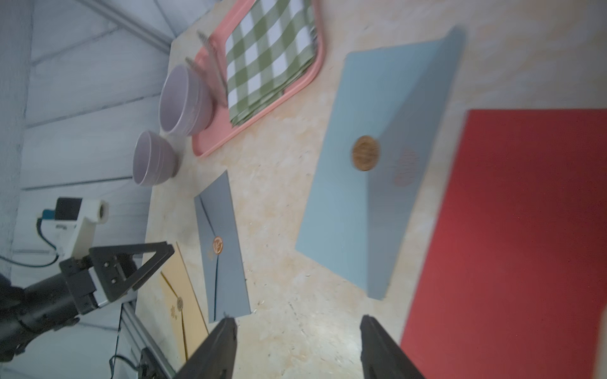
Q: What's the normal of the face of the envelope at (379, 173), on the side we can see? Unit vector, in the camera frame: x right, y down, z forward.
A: (-0.60, -0.13, -0.79)
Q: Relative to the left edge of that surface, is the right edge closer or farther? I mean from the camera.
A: closer
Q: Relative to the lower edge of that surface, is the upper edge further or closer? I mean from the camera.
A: further
